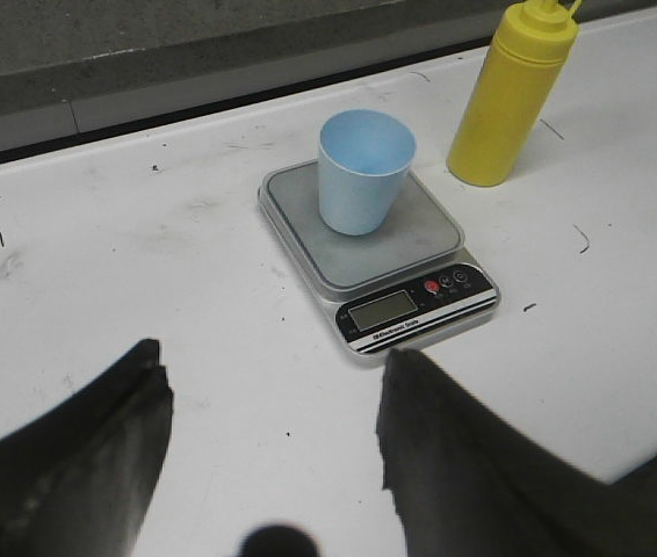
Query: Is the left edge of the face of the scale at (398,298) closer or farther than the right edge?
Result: closer
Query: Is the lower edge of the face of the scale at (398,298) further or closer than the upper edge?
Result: closer
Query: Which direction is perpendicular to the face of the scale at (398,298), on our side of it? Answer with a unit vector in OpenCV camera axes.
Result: [0.18, -0.50, -0.84]
